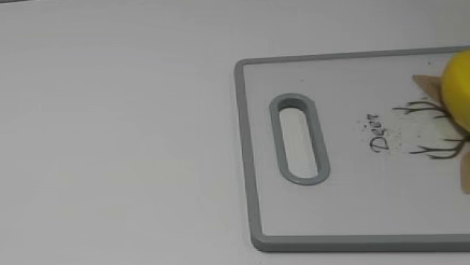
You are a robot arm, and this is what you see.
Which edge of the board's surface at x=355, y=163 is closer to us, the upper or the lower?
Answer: The lower edge.
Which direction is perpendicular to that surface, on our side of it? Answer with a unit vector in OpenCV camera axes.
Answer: x=0.02, y=-0.72, z=-0.70
